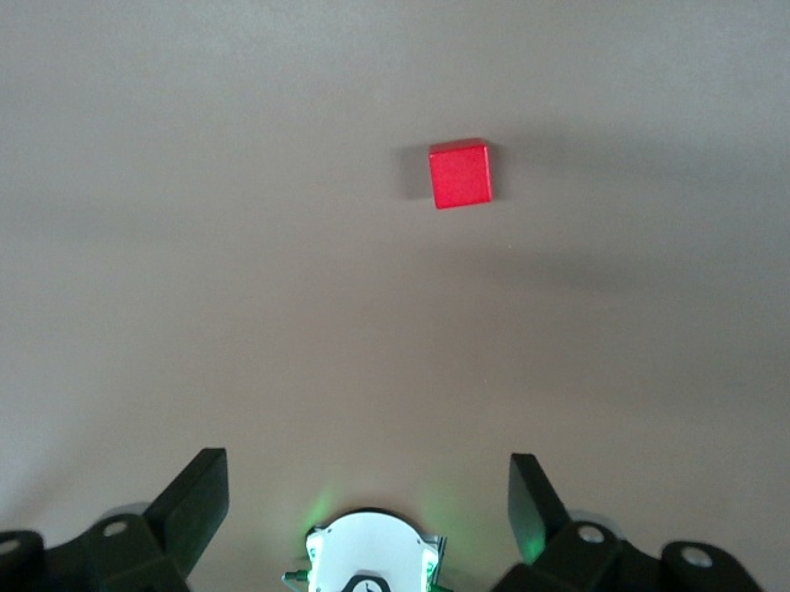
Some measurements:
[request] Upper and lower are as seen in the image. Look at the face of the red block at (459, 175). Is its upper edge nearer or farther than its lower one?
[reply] Nearer
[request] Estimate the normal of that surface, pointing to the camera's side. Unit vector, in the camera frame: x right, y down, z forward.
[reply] x=-0.09, y=0.39, z=-0.92
